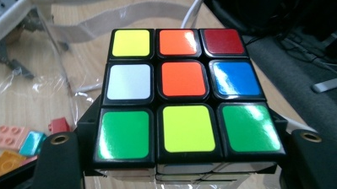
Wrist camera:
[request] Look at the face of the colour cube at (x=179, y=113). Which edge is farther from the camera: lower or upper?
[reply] the upper edge
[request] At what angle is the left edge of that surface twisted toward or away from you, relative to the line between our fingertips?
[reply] away from me by 1°
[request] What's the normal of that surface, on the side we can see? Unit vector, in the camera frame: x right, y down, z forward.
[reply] [0.04, -0.48, -0.87]
